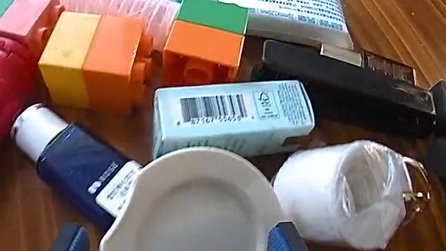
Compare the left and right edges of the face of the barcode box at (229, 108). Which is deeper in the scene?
right

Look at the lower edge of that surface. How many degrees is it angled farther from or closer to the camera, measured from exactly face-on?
29 degrees closer

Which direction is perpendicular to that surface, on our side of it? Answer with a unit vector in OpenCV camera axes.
(0.18, -0.44, -0.88)

